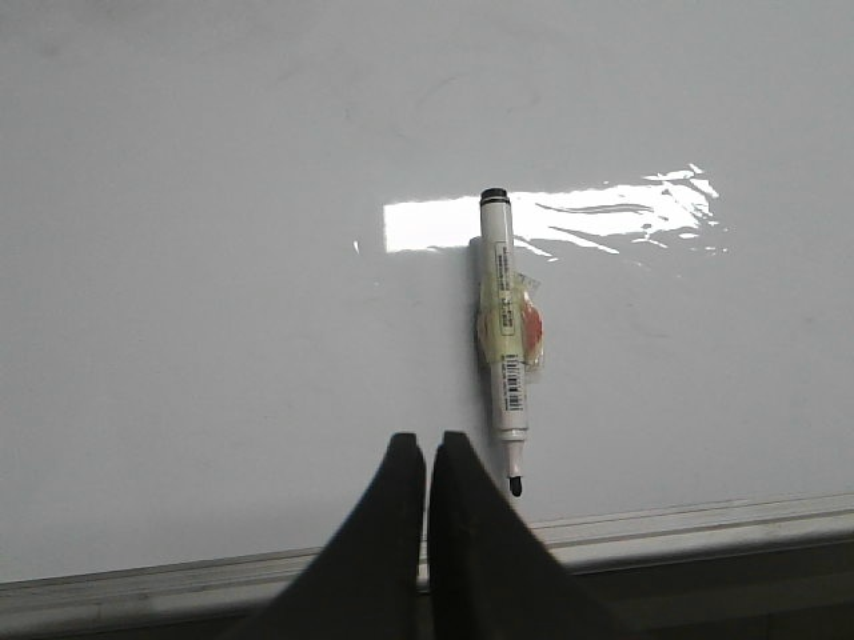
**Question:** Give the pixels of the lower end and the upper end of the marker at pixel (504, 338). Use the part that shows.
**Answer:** (517, 495) and (491, 188)

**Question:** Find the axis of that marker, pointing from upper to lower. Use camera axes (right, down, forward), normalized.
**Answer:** [0.05, 0.97, -0.22]

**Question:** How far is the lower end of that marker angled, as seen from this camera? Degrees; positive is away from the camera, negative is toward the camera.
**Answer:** -11

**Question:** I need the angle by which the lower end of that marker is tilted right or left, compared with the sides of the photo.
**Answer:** Right by 5°

